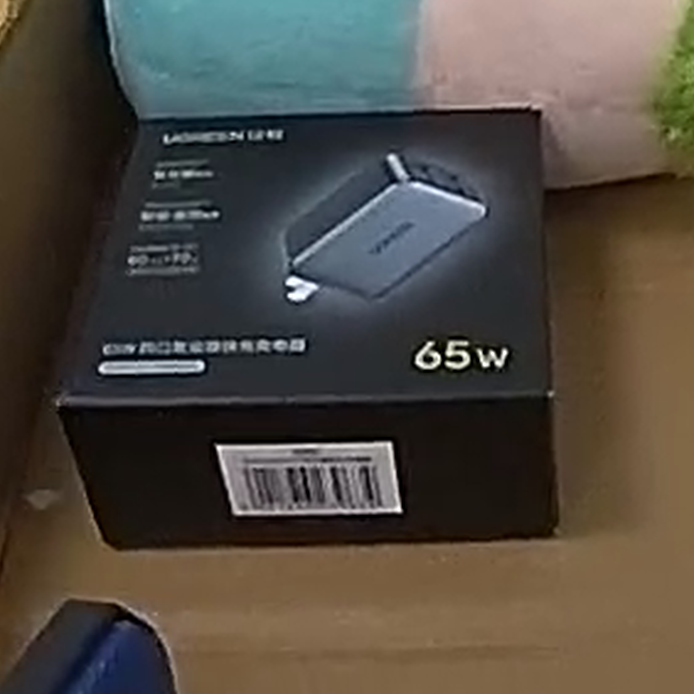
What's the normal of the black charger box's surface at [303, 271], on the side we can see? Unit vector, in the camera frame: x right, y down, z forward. x=-0.10, y=-0.73, z=-0.68
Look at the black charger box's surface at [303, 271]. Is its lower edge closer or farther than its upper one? Closer
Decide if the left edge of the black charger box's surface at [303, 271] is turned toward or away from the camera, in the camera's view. Away from the camera
